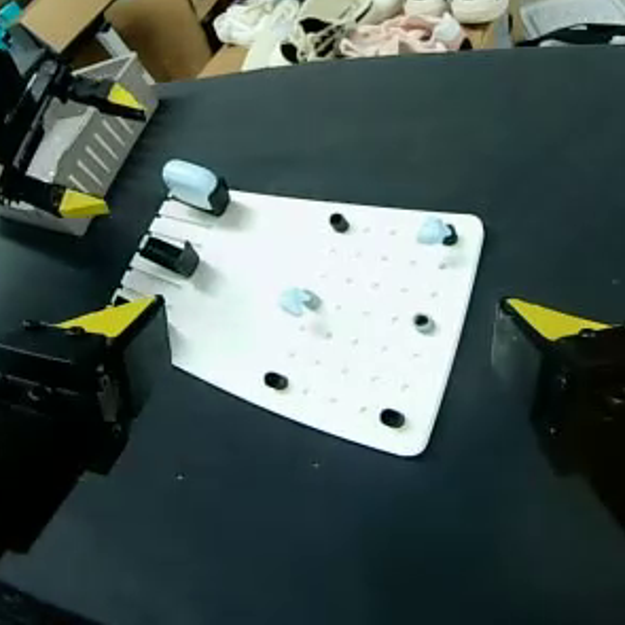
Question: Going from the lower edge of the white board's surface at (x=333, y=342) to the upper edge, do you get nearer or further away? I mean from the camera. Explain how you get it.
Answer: Normal (right, down, forward): x=-0.42, y=-0.34, z=-0.84
Result: Further away

